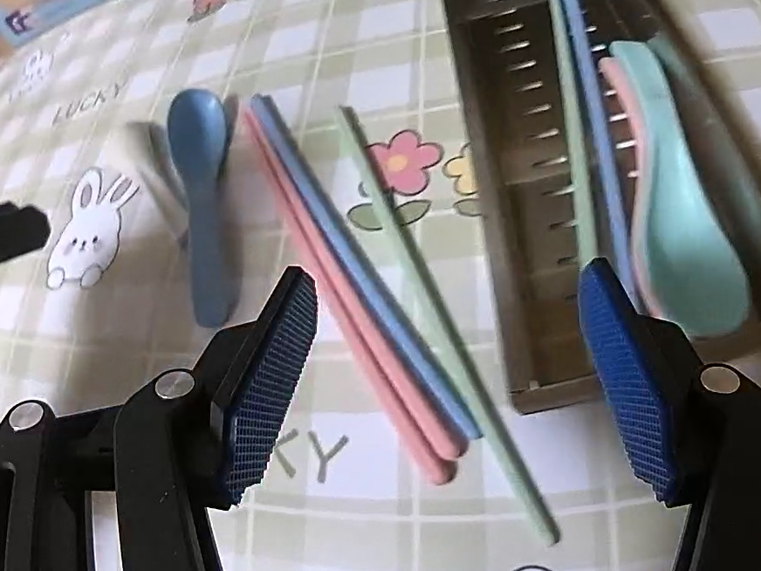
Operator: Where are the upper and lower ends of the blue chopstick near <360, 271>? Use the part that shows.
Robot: <255, 94> and <475, 439>
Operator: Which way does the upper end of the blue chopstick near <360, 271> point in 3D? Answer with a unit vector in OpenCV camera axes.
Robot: (-0.47, -0.72, 0.52)
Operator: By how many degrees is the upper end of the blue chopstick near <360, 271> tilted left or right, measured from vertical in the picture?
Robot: 33 degrees left
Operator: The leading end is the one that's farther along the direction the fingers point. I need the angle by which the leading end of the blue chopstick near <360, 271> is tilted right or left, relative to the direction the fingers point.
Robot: 36 degrees left
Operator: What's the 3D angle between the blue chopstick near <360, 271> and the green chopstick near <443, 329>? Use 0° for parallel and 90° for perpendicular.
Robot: 9 degrees
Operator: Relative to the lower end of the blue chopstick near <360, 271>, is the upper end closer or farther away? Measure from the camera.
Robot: farther away
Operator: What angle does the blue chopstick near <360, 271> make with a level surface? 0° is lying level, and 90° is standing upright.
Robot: 1 degree
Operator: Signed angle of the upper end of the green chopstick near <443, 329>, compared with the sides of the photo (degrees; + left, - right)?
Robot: 26
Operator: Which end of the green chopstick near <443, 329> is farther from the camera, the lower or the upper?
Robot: the upper end
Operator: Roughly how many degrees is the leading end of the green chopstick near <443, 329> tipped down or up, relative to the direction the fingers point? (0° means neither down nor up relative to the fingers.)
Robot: 31 degrees up
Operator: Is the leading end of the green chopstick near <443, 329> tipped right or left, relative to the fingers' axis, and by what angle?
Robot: 27 degrees left
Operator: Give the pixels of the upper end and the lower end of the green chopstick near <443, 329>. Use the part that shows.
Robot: <340, 107> and <555, 543>
